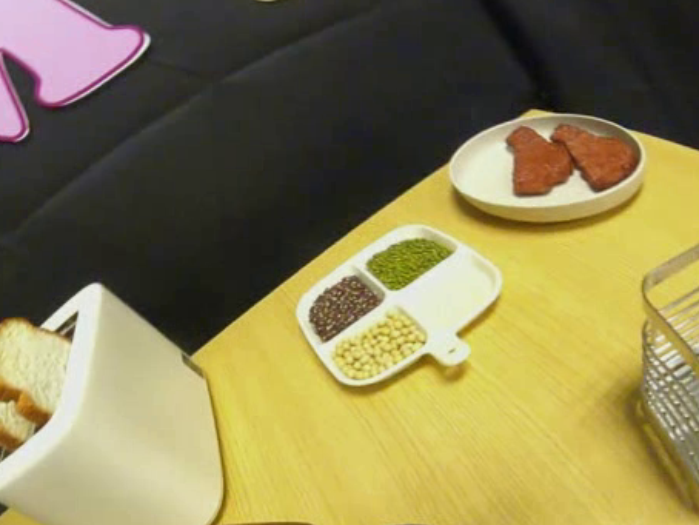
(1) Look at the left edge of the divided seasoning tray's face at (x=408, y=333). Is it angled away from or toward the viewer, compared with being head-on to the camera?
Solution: Away.
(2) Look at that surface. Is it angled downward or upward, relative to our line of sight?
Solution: Up.
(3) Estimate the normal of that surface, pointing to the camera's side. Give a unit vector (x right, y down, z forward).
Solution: (-0.50, -0.72, -0.49)
